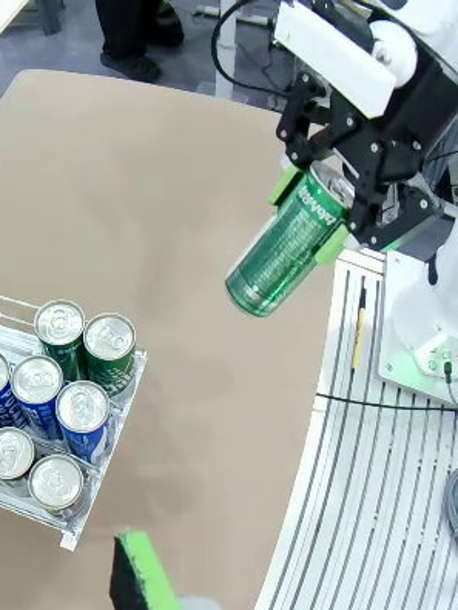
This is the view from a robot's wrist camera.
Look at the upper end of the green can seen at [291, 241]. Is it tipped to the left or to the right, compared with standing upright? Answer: To the right
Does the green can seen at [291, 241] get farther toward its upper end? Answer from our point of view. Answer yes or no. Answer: No
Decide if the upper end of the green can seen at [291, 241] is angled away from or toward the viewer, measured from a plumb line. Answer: Away from the viewer
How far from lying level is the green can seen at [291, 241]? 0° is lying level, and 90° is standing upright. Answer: 66 deg
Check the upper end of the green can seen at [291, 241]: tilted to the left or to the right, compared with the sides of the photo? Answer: To the right
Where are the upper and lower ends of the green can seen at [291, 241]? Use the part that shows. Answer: [339, 174] and [240, 307]
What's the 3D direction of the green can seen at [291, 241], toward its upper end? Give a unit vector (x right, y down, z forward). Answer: x=0.49, y=-0.61, z=-0.62
